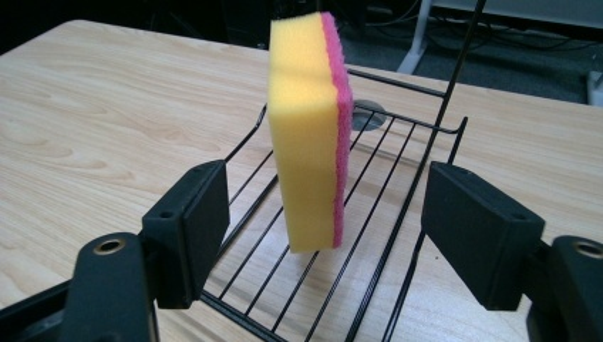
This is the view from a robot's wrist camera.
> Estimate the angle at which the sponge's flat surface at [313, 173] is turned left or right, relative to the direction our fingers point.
2° right.
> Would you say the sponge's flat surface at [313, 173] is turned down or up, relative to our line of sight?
Down.
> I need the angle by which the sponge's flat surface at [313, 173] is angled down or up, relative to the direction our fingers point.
30° down.
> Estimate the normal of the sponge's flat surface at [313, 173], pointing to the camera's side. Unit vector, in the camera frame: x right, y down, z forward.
[0.04, 0.75, -0.66]
